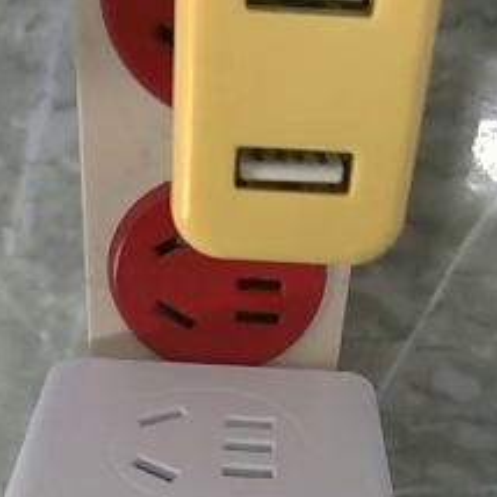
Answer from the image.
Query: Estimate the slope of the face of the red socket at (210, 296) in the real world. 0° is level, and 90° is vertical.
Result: 35 degrees
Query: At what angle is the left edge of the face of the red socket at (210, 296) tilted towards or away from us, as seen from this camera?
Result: 4 degrees away from us
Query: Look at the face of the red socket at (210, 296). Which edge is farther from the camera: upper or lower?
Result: The lower edge
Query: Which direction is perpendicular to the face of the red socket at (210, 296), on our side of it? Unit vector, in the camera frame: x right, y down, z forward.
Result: x=-0.02, y=0.43, z=-0.90
